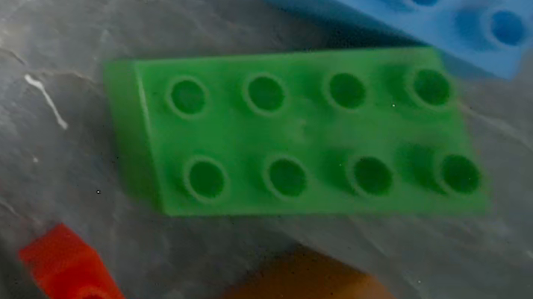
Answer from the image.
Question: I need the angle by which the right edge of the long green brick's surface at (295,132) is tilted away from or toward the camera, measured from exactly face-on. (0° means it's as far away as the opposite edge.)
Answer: 33 degrees away from the camera

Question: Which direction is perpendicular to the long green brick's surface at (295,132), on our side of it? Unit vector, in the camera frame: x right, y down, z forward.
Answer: (0.51, 0.02, -0.86)

